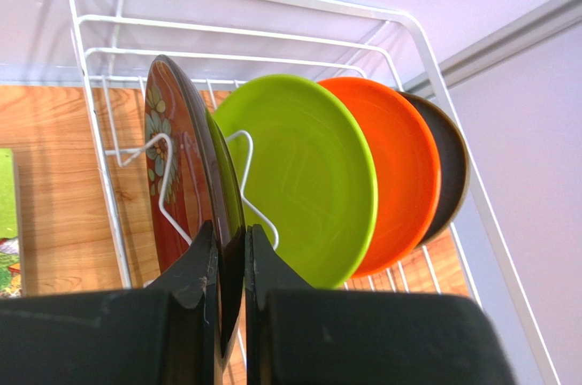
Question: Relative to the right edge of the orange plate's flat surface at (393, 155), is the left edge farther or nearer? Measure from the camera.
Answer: Farther.

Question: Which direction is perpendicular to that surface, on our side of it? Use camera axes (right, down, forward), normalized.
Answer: (-0.54, 0.03, -0.84)

